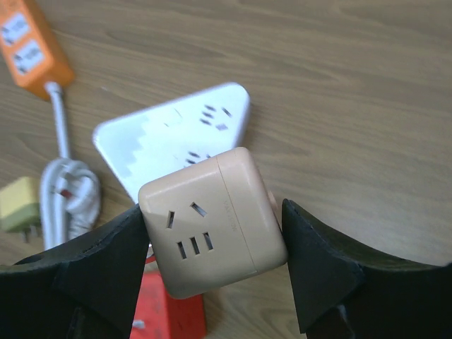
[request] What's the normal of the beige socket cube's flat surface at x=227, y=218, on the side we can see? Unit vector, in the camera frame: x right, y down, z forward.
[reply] x=-0.11, y=-0.09, z=-0.99
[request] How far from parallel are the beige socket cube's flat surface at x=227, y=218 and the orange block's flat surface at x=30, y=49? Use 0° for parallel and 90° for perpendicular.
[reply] 11 degrees
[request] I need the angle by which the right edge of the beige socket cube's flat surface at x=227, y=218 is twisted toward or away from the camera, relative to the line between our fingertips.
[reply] 6 degrees toward the camera
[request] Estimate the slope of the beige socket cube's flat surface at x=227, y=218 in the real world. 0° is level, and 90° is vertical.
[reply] 11 degrees
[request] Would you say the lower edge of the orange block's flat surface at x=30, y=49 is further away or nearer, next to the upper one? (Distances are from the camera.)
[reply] nearer
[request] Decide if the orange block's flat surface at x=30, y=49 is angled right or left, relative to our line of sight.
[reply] left
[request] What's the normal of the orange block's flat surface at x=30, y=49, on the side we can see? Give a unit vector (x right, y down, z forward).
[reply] x=-0.24, y=-0.22, z=-0.95
